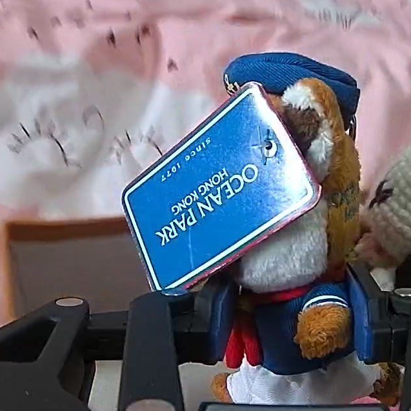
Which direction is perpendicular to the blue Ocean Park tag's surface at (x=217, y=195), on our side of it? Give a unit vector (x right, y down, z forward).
(-0.54, -0.08, -0.83)
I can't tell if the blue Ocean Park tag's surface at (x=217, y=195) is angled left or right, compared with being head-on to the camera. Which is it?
Left.
